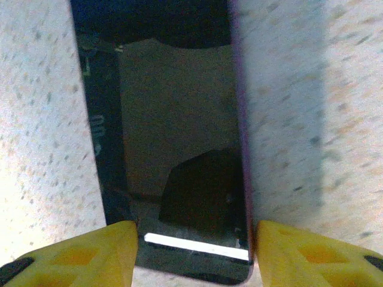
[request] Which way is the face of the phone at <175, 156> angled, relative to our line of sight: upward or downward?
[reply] downward
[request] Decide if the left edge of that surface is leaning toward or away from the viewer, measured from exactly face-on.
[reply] away from the viewer
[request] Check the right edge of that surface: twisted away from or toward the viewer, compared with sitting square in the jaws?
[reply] toward the viewer
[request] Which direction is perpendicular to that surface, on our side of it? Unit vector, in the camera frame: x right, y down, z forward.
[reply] x=-0.39, y=0.16, z=-0.91
